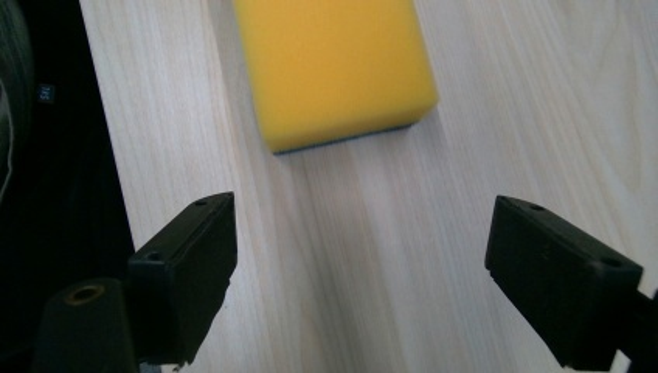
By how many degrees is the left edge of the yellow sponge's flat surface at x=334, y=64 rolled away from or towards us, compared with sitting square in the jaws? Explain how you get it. Normal (right, down, forward): (0.00, -0.04, -1.00)
Line between the fingertips: (1.00, 0.01, 0.01)
Result: Away by 1 degree
